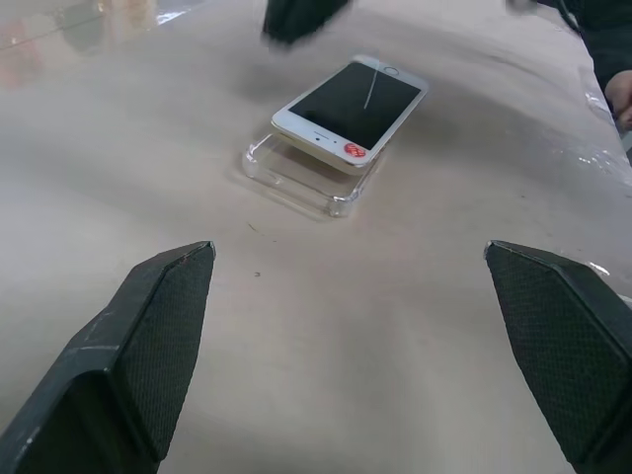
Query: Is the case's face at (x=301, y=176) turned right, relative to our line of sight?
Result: Yep
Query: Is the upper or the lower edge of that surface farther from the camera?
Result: Upper
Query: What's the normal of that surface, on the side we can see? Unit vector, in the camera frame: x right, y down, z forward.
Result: [0.19, -0.65, -0.73]
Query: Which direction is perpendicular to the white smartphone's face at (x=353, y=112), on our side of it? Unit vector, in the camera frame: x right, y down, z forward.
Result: [0.19, -0.63, -0.76]
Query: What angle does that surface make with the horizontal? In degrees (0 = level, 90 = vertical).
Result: 3 degrees
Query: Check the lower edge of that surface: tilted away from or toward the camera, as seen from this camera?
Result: Toward
